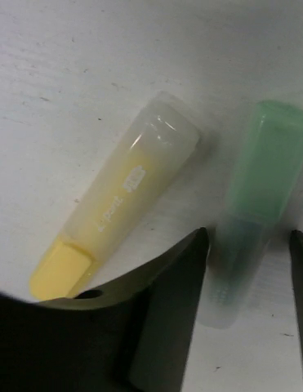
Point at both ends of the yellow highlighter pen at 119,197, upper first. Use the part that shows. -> 187,108 and 40,301
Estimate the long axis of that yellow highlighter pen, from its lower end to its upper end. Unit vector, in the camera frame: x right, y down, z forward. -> (0.54, -0.71, -0.45)
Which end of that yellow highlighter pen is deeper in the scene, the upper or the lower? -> lower
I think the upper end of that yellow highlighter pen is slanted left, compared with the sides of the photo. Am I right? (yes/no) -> no
